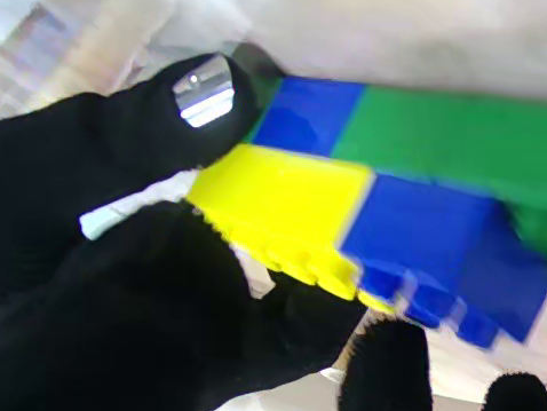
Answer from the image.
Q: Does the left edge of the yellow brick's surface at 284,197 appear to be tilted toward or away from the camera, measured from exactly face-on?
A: away
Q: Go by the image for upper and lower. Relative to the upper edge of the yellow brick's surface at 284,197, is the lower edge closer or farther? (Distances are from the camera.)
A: closer
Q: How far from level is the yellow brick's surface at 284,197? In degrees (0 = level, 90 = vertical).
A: 89°
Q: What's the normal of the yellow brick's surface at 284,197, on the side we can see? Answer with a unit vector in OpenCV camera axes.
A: x=-0.70, y=-0.50, z=-0.51
